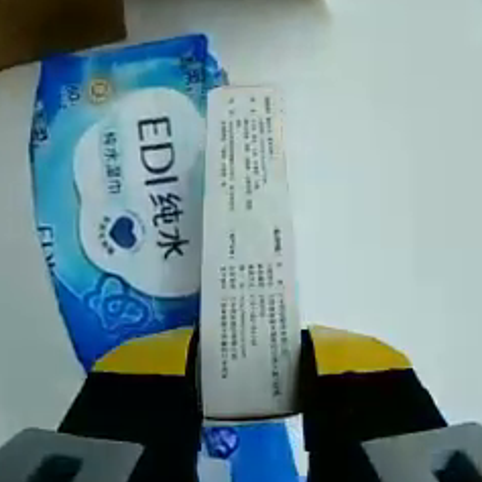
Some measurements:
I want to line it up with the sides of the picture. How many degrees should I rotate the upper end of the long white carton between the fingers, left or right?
turn it 2° right

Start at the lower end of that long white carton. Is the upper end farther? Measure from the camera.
yes

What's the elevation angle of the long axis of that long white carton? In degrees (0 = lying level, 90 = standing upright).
12°

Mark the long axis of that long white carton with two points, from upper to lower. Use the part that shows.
(243, 88) and (253, 419)

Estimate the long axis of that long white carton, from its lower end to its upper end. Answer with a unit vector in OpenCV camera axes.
[-0.02, -0.96, 0.29]

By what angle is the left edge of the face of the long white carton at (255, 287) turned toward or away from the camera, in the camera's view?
2° away

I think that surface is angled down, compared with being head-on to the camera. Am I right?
no

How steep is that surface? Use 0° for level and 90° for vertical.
14°

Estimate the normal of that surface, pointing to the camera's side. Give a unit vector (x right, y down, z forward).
[-0.07, -0.30, -0.95]

